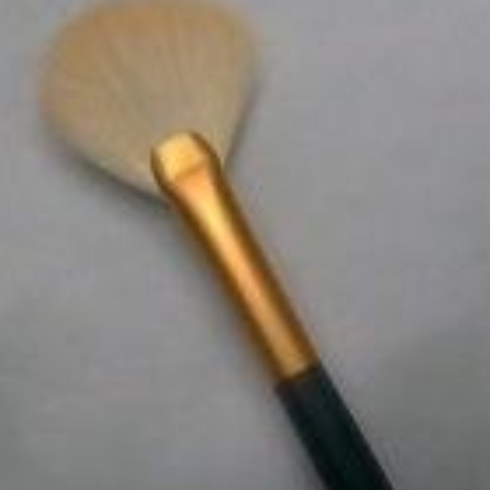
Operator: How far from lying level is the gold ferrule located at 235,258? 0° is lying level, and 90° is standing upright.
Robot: 1°.
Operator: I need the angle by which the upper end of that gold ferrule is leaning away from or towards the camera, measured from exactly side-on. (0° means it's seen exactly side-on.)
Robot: Away by 11°.
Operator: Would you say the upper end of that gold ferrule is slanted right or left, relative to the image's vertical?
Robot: Left.
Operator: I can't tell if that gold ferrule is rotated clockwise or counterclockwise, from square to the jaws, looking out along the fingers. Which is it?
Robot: Counterclockwise.
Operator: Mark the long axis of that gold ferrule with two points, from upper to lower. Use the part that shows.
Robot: 167,138 and 299,372
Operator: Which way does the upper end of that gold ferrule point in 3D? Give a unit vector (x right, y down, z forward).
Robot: (-0.49, -0.85, 0.19)
